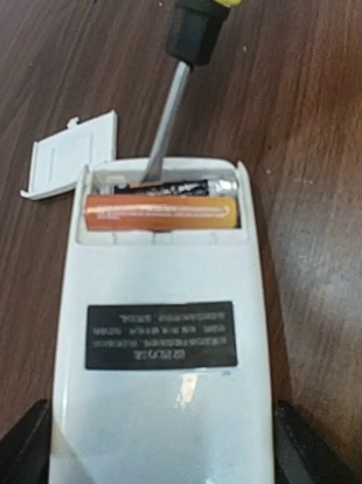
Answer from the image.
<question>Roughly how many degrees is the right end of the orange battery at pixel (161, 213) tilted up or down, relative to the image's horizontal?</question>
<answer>1 deg down.</answer>
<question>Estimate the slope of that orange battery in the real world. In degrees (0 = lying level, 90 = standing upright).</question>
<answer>29 deg.</answer>
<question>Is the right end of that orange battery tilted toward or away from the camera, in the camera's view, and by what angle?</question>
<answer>1 deg away.</answer>
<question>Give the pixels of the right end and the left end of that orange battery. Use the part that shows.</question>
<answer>(237, 214) and (85, 212)</answer>
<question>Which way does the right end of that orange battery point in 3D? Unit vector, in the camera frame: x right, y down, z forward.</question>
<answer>[1.00, 0.01, 0.07]</answer>
